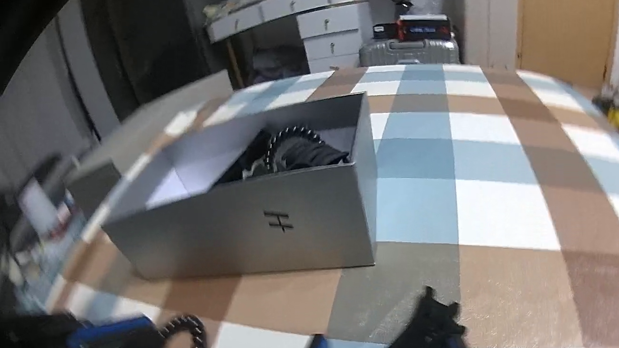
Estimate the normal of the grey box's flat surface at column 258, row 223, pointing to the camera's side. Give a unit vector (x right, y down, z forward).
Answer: x=-0.18, y=0.55, z=-0.82
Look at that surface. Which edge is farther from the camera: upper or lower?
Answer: lower
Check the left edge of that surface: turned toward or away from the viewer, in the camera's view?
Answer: away
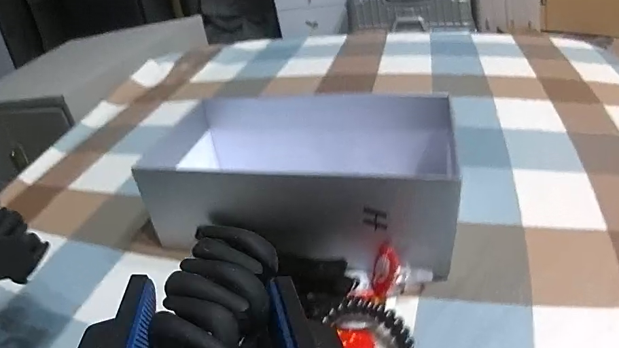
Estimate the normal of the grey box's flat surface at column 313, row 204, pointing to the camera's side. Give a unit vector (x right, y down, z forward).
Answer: x=-0.25, y=0.53, z=-0.81
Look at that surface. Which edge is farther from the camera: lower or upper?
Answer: lower
